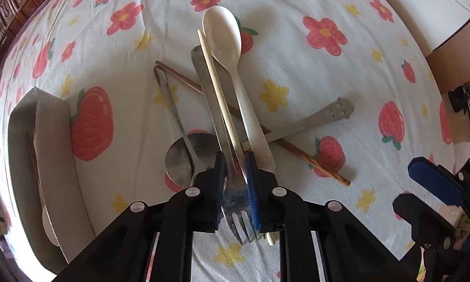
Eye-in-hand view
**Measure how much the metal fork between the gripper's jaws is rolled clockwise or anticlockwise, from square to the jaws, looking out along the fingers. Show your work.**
Ends: upper (199, 45); lower (249, 241)
Axis, lower to upper (right, down, forward): [-0.25, -0.96, 0.10]
Fingers: [-0.01, -0.41, 0.91]
Result: 17 degrees anticlockwise

